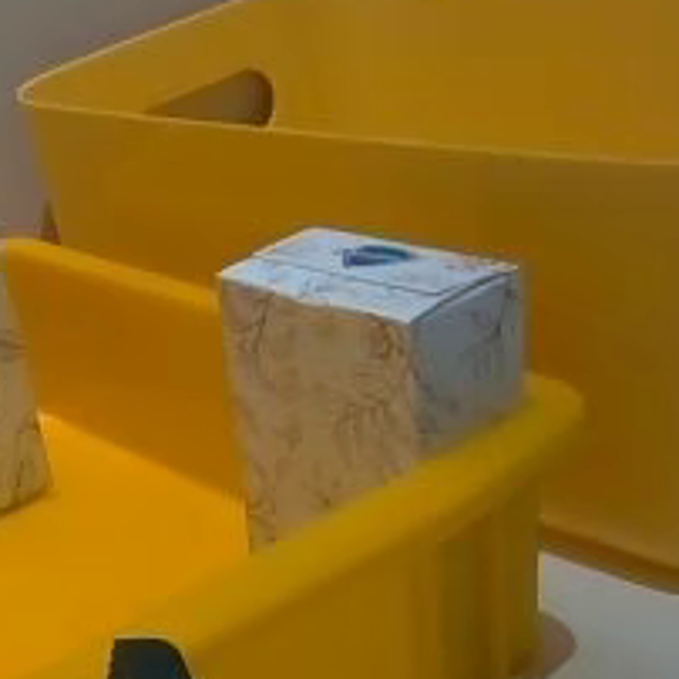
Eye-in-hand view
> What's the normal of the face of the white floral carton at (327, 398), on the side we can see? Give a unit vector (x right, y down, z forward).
x=-0.67, y=0.37, z=-0.64
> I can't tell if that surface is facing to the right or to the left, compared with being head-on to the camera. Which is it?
Left.
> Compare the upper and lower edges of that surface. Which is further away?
Lower.
